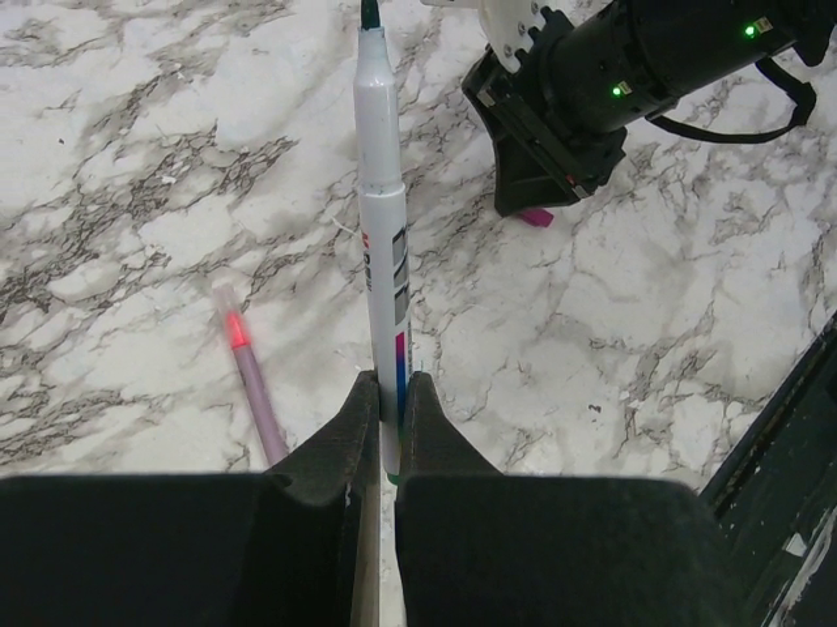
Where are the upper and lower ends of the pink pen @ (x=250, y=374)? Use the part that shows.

(x=222, y=285) and (x=280, y=462)

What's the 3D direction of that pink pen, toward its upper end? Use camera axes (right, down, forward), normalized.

[-0.37, -0.90, 0.24]

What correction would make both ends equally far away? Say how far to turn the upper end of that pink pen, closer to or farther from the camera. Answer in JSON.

{"turn": "closer", "degrees": 14}

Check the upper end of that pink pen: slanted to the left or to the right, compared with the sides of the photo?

Left

